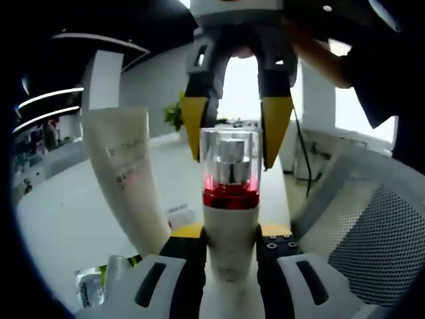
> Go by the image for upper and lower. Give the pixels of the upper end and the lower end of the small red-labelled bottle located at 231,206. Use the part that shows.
231,127 and 230,283
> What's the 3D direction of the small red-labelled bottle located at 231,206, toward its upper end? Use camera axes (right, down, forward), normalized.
[-0.02, -0.99, -0.10]
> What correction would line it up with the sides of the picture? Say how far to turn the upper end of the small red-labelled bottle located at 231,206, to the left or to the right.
0°
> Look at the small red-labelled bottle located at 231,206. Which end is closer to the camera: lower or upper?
The upper end
